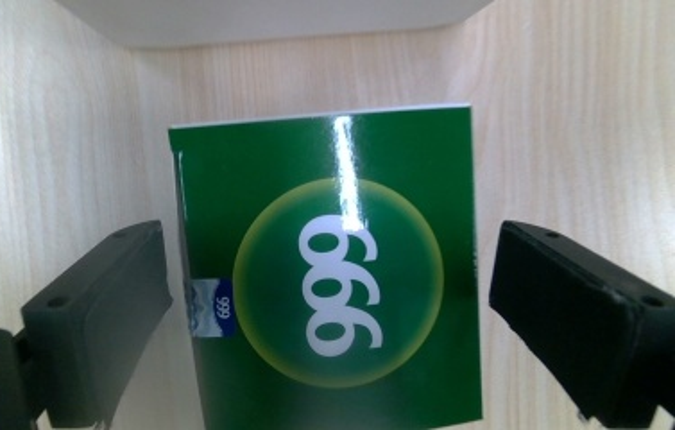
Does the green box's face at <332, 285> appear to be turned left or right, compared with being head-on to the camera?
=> right
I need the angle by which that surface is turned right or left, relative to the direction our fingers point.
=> 3° right
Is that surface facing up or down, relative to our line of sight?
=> down
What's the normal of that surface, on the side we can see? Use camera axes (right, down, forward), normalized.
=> [0.16, 0.10, -0.98]
